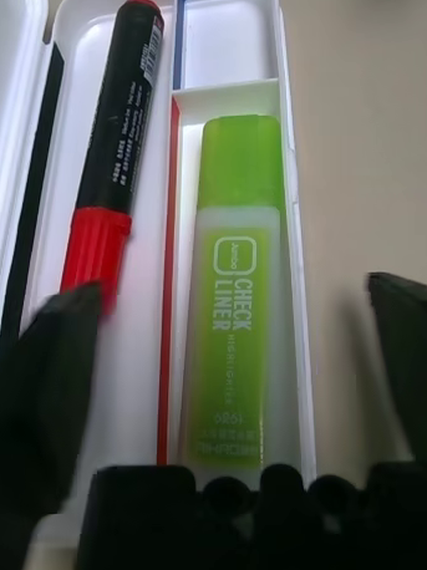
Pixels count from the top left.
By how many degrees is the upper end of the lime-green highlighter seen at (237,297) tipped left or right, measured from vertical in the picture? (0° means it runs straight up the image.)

Right by 4°.

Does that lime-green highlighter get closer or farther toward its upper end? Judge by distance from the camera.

Farther.

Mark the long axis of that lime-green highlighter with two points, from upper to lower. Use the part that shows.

(250,115) and (222,483)

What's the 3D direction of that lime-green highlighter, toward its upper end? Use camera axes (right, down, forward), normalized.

[0.09, -0.93, 0.37]

